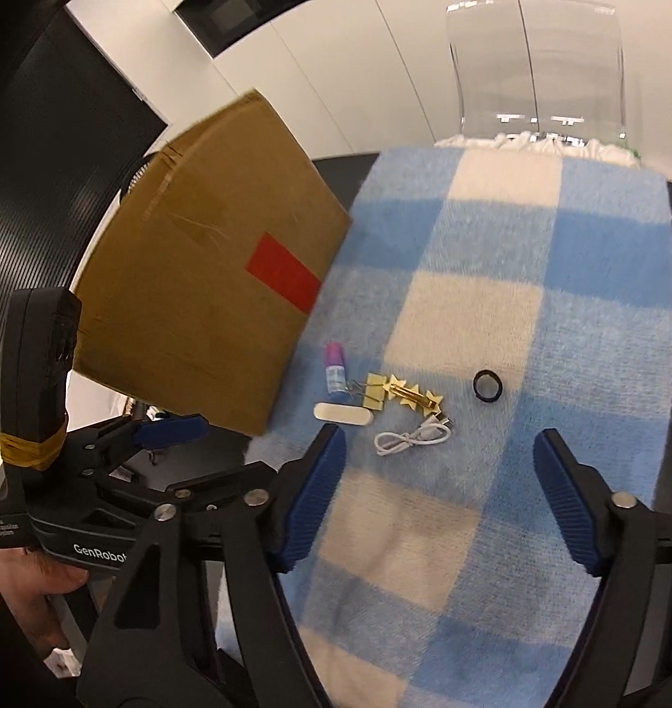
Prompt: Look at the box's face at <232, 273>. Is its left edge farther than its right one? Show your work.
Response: Normal (right, down, forward): [0.78, 0.20, -0.60]
Result: no

